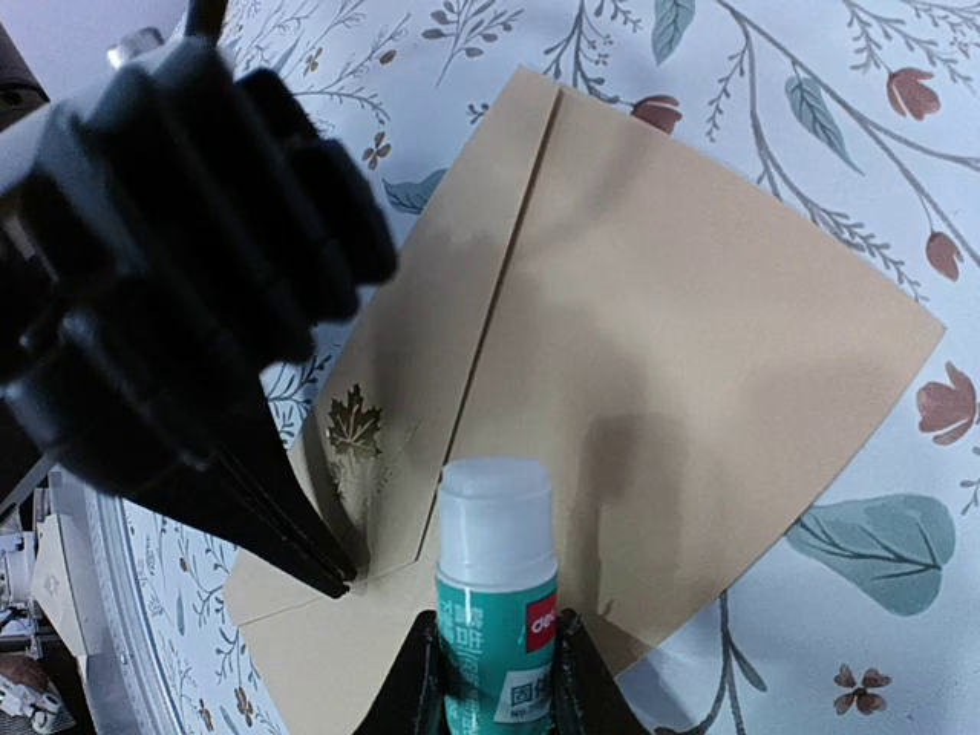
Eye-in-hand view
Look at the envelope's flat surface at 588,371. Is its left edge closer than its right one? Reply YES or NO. NO
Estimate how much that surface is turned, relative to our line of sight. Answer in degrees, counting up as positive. 6
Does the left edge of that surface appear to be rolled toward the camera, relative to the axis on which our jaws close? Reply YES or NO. NO
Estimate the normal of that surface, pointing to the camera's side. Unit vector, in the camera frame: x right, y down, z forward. [-0.59, -0.10, -0.80]
